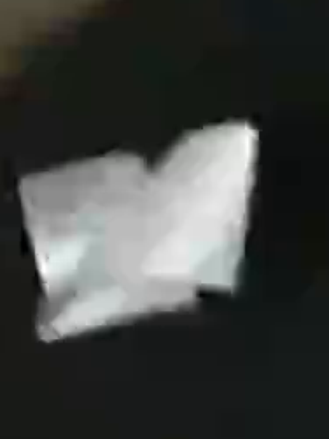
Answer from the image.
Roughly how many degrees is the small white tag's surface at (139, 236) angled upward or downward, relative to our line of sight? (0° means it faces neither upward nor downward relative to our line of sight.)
up by 25 degrees
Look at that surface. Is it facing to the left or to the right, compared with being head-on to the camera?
left
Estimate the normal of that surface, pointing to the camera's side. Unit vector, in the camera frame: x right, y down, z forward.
x=-0.50, y=-0.37, z=-0.78
